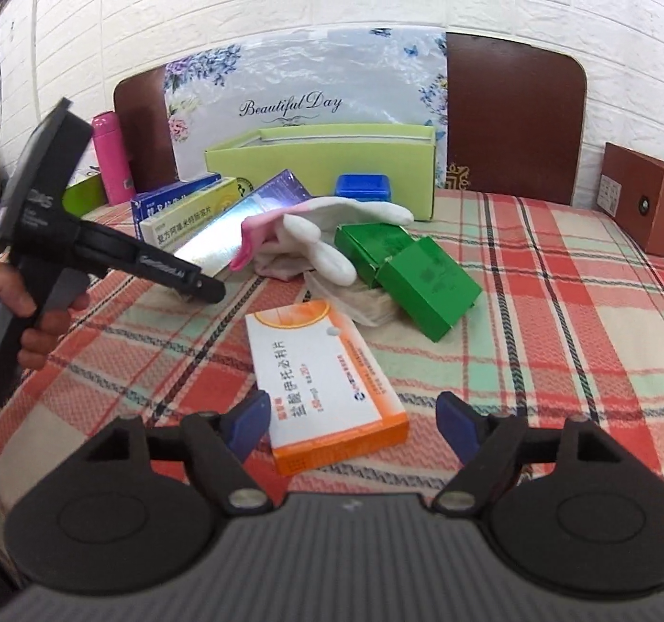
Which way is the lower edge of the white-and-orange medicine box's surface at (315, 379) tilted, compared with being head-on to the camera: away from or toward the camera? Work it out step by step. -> Normal (right, down, forward): x=-0.05, y=-0.82, z=-0.56
Result: toward the camera
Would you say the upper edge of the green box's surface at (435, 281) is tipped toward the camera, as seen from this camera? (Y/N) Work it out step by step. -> Normal (right, down, forward): x=0.29, y=-0.58, z=-0.77
Result: N
